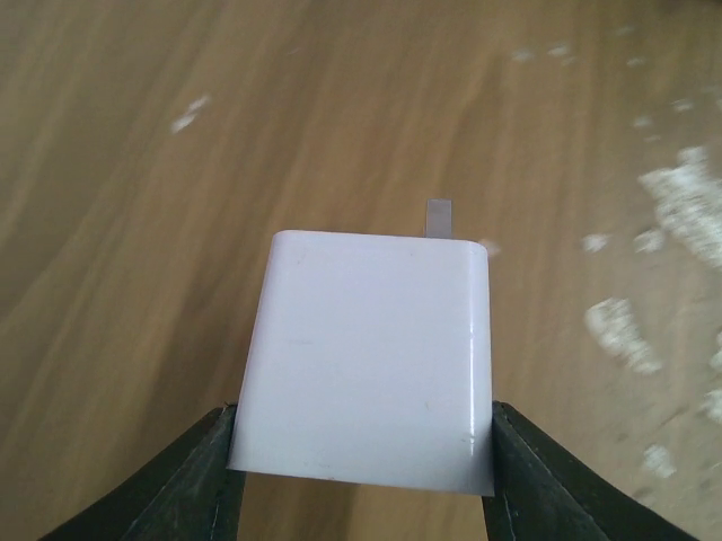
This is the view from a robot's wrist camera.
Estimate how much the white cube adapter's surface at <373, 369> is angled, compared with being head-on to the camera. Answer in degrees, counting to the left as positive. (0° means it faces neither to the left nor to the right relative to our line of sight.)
1
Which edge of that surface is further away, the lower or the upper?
Upper.
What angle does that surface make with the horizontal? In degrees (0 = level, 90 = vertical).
9°.
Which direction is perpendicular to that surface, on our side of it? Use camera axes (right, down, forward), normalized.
x=-0.04, y=-0.42, z=-0.91
